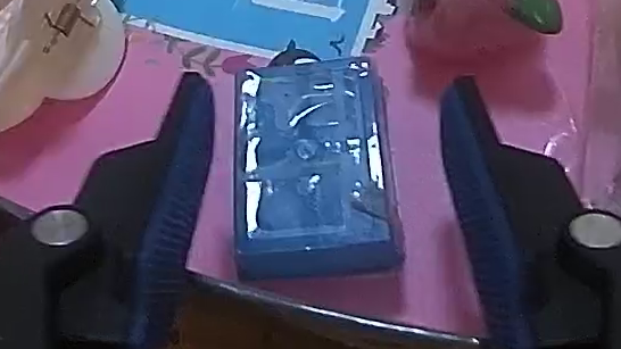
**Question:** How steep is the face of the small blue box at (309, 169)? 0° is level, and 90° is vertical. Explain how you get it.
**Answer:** Normal (right, down, forward): [-0.12, -0.40, -0.91]
Up: [-0.11, -0.42, -0.90]
Result: 2 degrees

